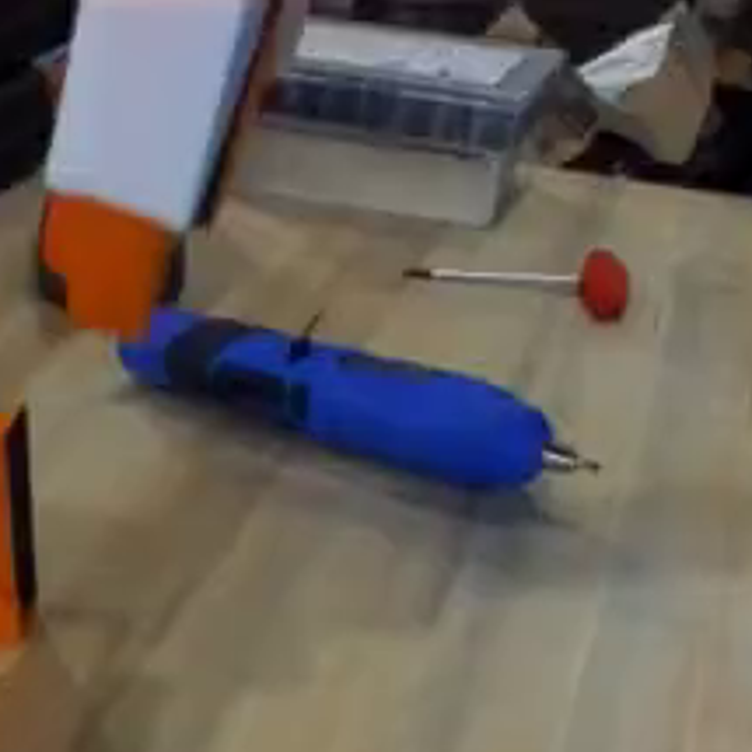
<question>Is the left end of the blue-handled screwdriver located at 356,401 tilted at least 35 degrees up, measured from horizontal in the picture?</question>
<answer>Nope.</answer>
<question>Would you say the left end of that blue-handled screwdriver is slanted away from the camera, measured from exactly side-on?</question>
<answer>Yep.</answer>
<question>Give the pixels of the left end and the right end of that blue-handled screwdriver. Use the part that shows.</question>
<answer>125,330 and 593,474</answer>
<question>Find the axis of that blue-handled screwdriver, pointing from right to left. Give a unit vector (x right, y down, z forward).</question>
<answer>x=-0.89, y=-0.27, z=0.35</answer>
